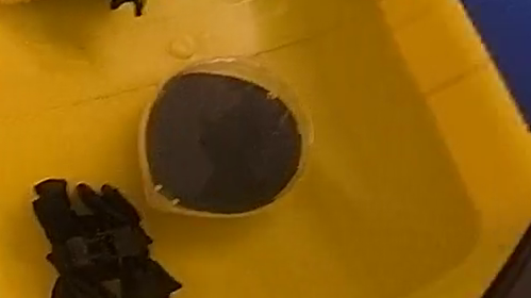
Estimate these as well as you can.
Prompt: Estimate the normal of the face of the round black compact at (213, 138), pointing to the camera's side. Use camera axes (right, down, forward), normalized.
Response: (0.27, -0.23, -0.93)

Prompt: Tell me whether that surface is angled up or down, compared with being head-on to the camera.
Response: up

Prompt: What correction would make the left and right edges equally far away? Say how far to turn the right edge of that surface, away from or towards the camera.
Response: turn it towards the camera by 12 degrees

